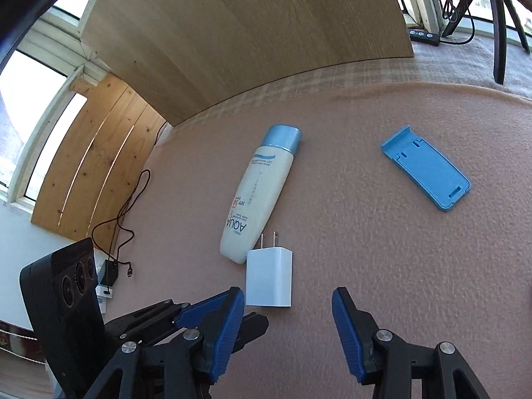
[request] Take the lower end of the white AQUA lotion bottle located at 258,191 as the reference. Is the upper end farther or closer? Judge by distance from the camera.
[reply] Farther.
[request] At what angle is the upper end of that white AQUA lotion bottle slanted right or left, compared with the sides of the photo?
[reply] 23 degrees right.
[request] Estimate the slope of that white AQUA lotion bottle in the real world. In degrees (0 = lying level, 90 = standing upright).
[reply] 3 degrees.
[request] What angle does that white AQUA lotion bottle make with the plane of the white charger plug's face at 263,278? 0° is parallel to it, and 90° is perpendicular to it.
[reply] 4 degrees.
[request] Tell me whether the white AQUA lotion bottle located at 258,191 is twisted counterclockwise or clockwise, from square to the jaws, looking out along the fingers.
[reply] Clockwise.
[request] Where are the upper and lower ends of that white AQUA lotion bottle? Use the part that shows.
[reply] 288,124 and 231,260
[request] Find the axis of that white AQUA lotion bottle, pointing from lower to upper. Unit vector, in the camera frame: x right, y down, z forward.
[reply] x=0.37, y=-0.92, z=0.15
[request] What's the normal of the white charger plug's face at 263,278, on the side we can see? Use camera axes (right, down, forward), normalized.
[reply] x=-0.54, y=-0.42, z=-0.73
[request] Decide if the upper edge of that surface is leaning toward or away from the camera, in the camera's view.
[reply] Away.
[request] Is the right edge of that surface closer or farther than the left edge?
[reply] Closer.
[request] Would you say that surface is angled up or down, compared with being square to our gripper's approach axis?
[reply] Up.
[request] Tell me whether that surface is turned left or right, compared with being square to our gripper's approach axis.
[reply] Left.
